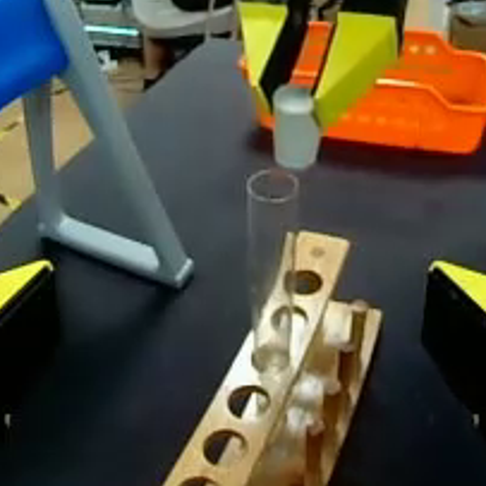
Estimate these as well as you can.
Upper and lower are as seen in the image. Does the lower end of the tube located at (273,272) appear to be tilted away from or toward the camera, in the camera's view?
away from the camera
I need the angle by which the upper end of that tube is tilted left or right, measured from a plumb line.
3 degrees right
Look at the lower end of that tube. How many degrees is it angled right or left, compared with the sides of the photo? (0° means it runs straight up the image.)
0 degrees
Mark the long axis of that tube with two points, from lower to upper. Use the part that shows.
(272,374) and (273,168)
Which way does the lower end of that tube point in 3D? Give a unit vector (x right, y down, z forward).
(0.03, 0.74, 0.67)
